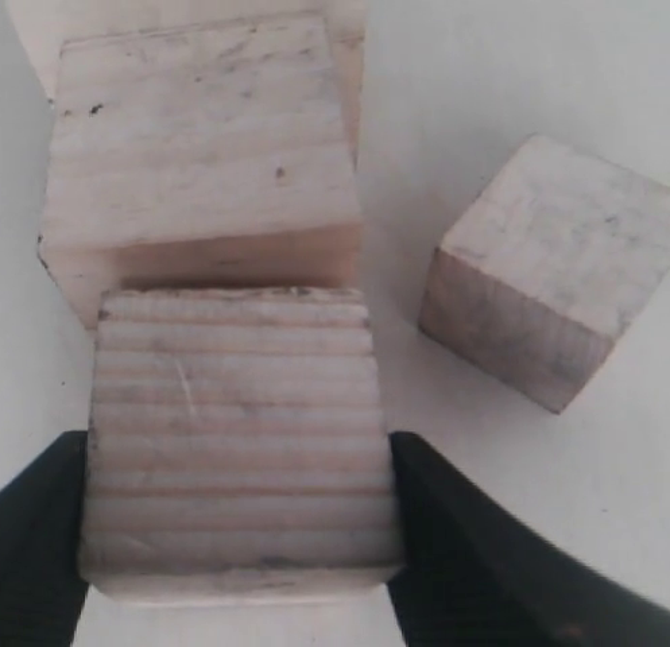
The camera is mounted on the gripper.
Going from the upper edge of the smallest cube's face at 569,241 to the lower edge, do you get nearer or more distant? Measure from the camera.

Nearer.

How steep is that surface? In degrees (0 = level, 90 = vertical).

1°.

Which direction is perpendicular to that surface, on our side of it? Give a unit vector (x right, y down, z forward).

x=-0.03, y=-0.47, z=-0.88

